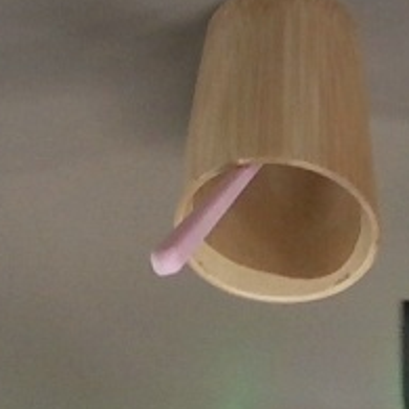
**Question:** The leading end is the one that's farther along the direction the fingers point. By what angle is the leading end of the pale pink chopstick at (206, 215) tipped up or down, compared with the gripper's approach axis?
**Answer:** Up by 17°

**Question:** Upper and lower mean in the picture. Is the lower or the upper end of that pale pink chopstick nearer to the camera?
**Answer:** Lower

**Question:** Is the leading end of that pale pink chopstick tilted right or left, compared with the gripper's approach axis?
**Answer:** Right

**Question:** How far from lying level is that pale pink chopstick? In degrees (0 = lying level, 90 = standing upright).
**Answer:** 63°

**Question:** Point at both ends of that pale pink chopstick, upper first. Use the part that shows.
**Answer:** (255, 161) and (155, 271)

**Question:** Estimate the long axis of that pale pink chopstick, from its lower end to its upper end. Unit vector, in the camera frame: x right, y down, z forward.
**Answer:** (0.49, -0.52, 0.70)

